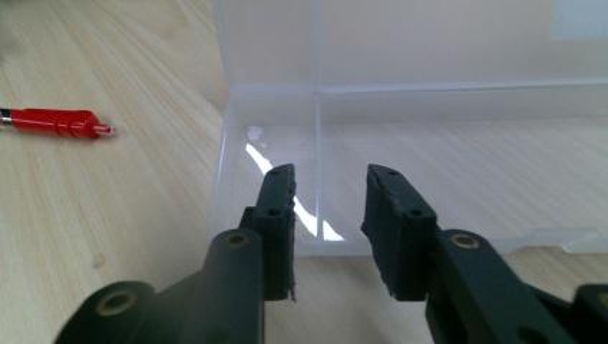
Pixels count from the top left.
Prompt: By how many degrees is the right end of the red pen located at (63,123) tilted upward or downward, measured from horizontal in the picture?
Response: down by 6°

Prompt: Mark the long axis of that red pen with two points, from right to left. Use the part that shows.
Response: (114,129) and (0,116)

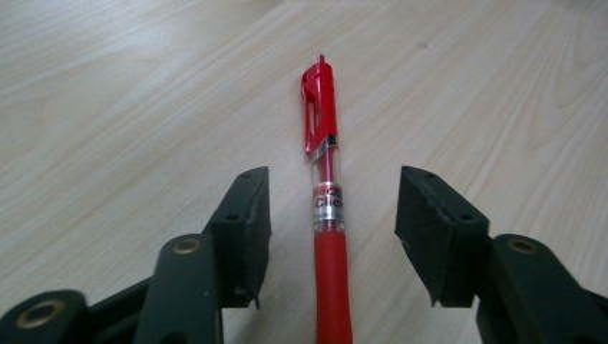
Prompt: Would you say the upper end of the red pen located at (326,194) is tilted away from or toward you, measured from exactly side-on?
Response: away

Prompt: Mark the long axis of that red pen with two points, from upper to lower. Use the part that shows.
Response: (316,55) and (336,343)

